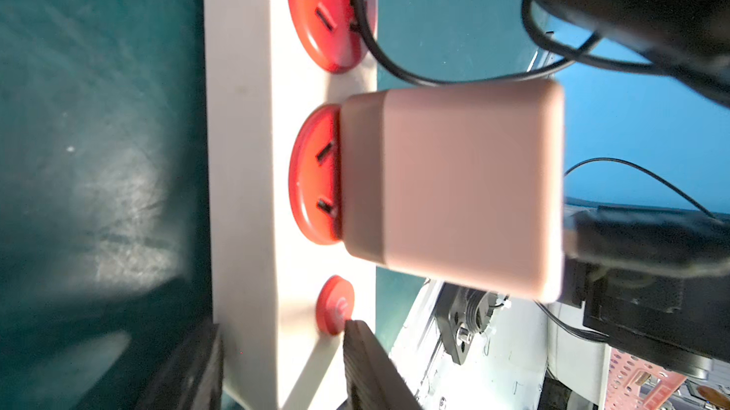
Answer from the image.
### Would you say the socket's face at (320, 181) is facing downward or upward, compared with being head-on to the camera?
Down.

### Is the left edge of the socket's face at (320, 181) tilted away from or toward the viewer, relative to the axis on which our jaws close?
Toward.

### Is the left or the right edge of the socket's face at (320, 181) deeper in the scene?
Right.

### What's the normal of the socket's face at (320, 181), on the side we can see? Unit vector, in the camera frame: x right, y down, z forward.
x=0.82, y=0.17, z=-0.55

